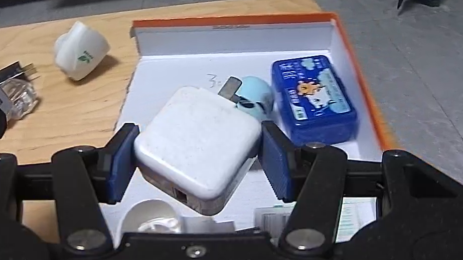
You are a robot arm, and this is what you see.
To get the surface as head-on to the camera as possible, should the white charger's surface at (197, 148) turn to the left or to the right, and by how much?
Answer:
turn it 1 degree to the left
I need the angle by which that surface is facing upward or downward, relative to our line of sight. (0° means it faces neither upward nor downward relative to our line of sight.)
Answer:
32 degrees upward
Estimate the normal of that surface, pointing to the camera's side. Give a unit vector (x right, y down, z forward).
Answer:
(0.08, -0.58, -0.81)
